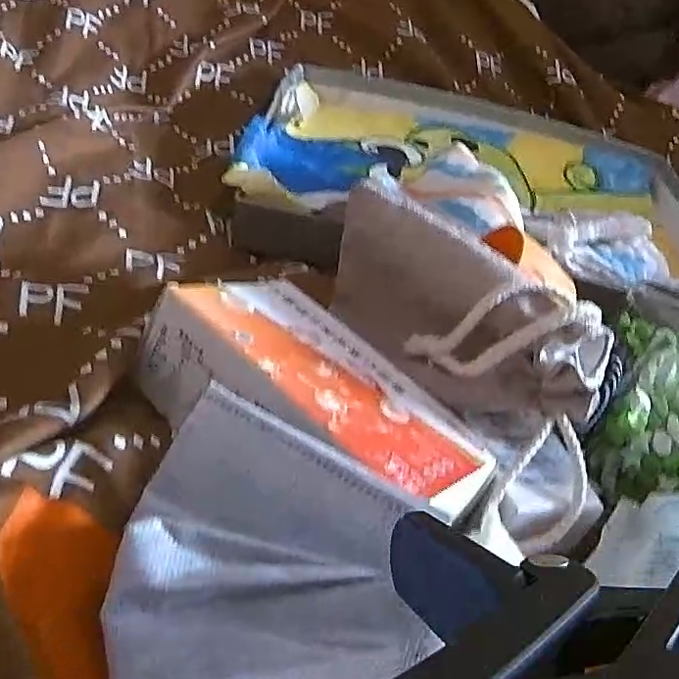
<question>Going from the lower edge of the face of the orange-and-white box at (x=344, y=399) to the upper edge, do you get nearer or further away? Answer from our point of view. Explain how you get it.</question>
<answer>Normal (right, down, forward): x=0.44, y=-0.81, z=-0.37
Result: further away</answer>
